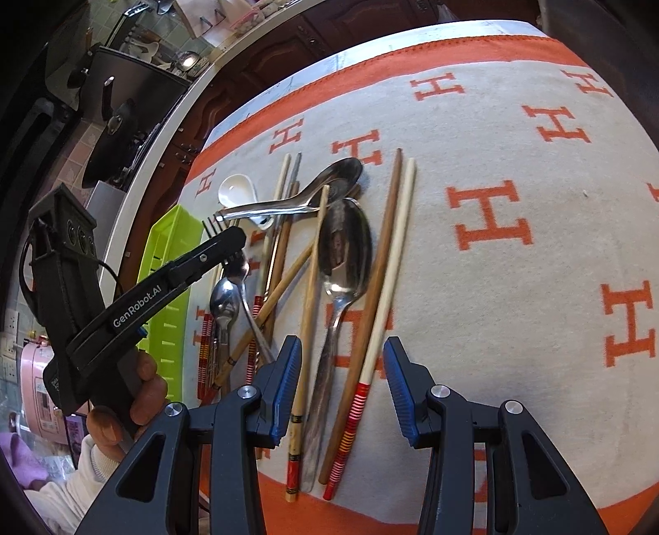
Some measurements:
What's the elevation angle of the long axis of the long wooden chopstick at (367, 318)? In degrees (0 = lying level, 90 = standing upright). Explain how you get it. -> Ends: upper (401, 149); lower (322, 484)
Axis, lower to upper (right, down, forward): [0.24, -0.95, 0.20]
Up: [-0.52, -0.31, -0.80]
Result: 0 degrees
